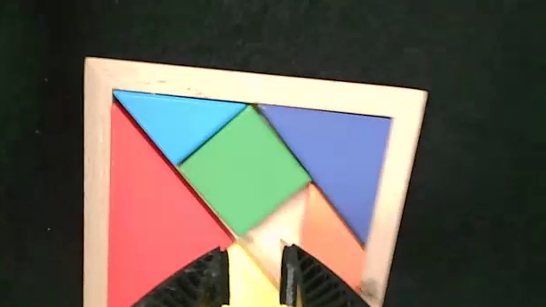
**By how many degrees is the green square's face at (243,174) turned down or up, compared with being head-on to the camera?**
down by 6°

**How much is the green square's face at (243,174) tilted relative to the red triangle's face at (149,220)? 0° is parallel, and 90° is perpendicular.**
2°

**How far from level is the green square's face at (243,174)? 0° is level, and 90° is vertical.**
2°

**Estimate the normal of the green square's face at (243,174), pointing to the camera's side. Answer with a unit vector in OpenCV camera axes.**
(0.02, 0.05, -1.00)

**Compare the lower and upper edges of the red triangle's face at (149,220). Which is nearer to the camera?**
the upper edge

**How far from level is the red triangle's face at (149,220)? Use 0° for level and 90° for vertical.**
1°

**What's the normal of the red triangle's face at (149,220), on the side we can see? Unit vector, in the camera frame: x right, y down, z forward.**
(0.03, 0.07, -1.00)

